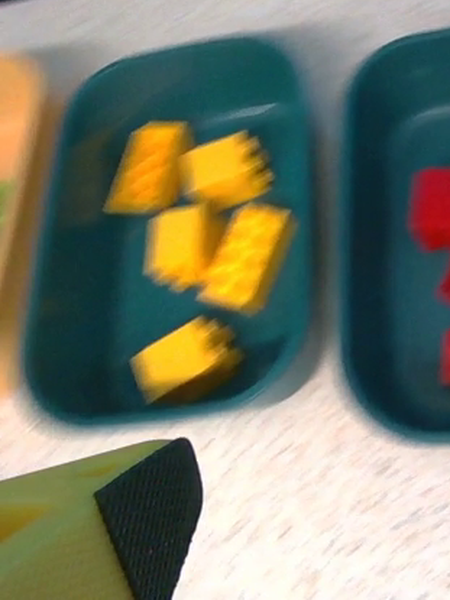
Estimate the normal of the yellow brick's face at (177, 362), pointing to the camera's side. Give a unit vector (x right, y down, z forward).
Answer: (-0.49, -0.30, -0.82)
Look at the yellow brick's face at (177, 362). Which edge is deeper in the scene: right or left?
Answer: Left.
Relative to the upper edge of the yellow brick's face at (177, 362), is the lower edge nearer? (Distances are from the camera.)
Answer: Yes.
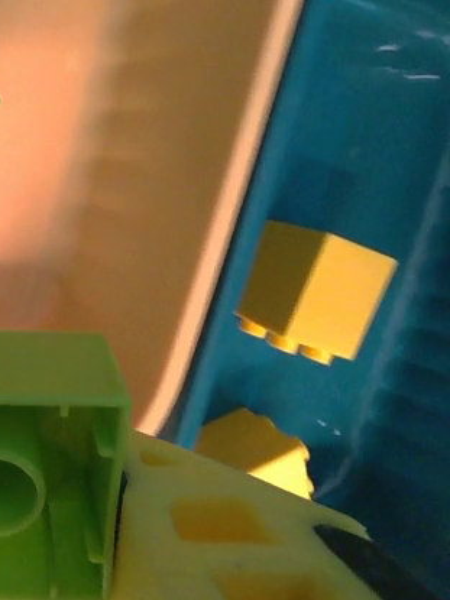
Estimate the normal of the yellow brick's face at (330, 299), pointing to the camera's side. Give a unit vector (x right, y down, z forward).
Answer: (0.56, 0.27, -0.78)
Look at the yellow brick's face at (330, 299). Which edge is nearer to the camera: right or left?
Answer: Left.
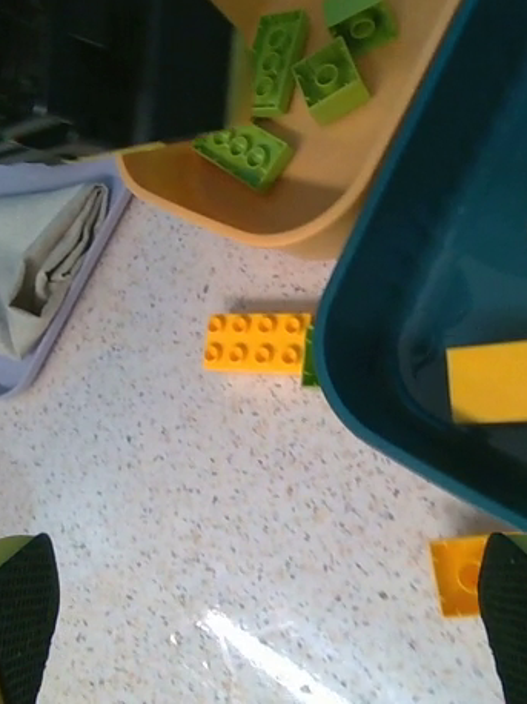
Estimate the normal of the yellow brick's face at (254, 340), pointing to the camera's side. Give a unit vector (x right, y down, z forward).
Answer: (-0.48, -0.20, -0.85)
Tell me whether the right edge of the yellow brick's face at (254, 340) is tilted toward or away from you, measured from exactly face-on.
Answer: Toward.
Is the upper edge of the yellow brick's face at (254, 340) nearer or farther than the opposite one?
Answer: Farther.
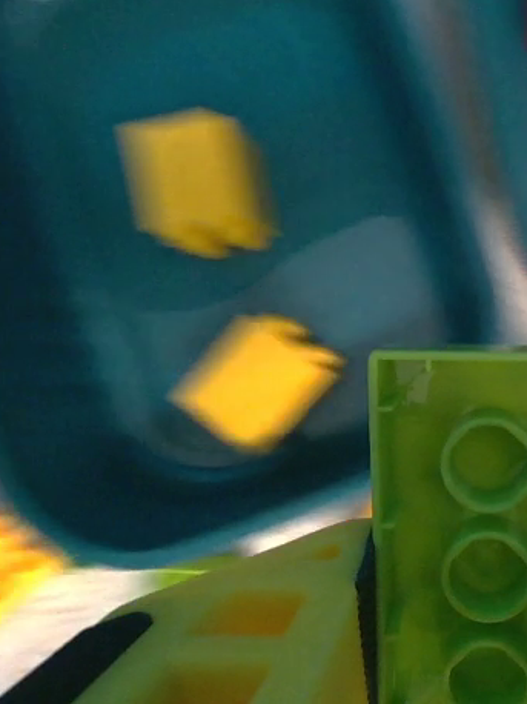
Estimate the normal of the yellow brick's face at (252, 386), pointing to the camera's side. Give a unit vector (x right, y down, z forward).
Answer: (-0.27, -0.04, -0.96)
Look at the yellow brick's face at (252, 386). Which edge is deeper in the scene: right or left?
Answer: Left.
